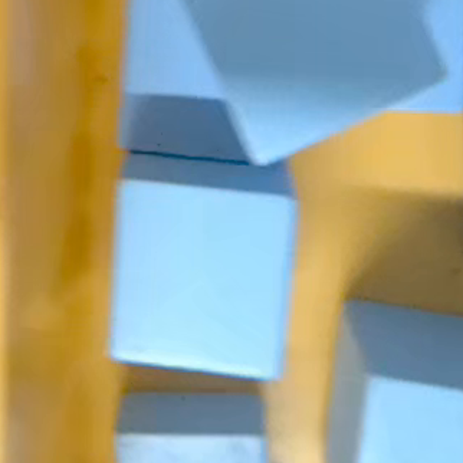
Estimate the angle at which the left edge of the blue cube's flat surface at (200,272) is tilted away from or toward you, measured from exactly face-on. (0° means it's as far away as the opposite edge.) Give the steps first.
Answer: Normal (right, down, forward): (0.06, 0.32, -0.95)
Result: toward by 1°
